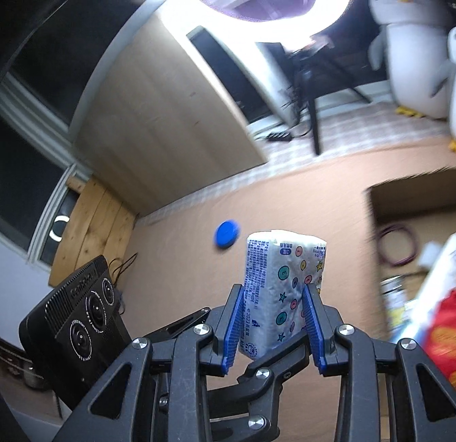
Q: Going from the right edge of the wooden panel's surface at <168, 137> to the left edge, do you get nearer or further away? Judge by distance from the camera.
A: further away
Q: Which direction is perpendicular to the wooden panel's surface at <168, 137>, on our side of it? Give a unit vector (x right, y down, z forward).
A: (-0.30, 0.76, -0.57)
